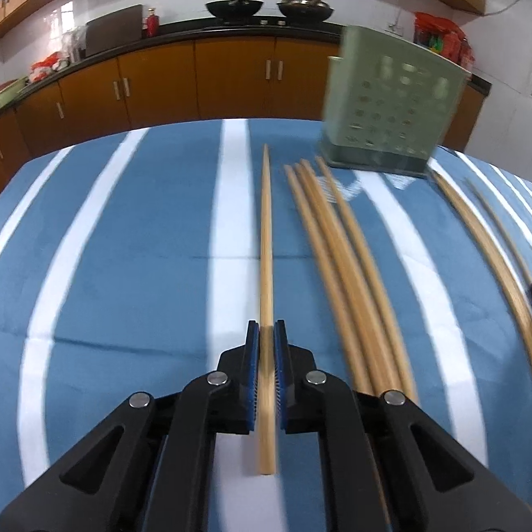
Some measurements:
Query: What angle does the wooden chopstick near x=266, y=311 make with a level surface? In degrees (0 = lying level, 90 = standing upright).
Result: 0 degrees
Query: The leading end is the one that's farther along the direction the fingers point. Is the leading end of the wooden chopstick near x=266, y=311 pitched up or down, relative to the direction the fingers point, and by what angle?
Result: 39 degrees up
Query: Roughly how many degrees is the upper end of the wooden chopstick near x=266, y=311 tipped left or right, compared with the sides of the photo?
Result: 0 degrees
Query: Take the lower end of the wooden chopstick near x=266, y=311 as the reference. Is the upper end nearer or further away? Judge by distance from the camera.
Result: Further away
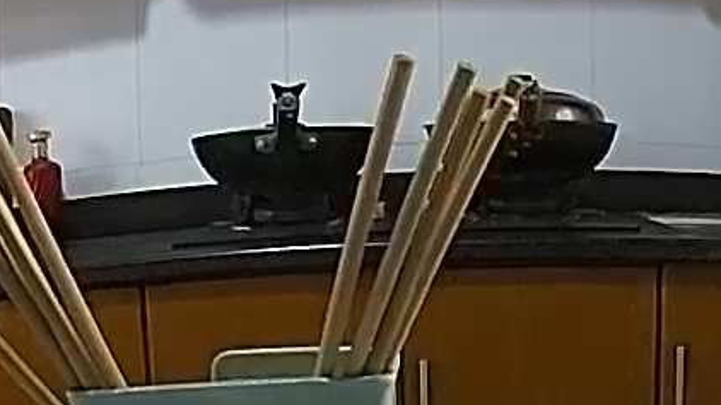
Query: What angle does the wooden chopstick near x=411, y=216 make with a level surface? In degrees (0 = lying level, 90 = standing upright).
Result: 61 degrees
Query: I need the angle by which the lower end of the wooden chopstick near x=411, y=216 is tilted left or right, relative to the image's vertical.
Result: 21 degrees left
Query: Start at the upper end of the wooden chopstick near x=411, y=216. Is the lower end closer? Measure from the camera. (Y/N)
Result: N
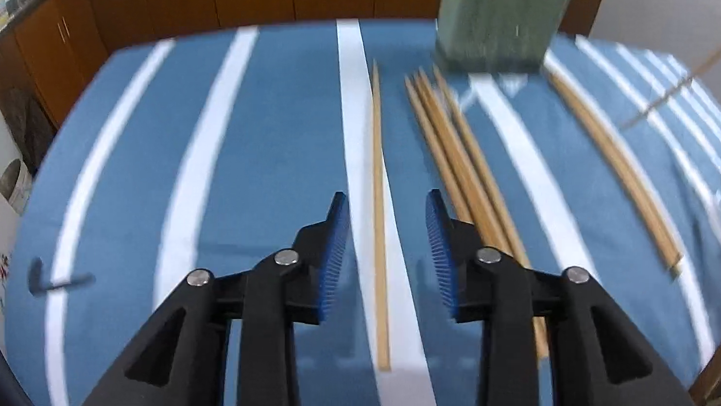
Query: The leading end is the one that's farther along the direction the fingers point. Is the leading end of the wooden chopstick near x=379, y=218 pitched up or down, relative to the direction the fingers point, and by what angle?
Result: 30 degrees up
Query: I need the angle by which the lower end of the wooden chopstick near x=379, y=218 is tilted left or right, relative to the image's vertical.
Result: 2 degrees right
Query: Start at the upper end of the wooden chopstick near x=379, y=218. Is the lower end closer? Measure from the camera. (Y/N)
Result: Y
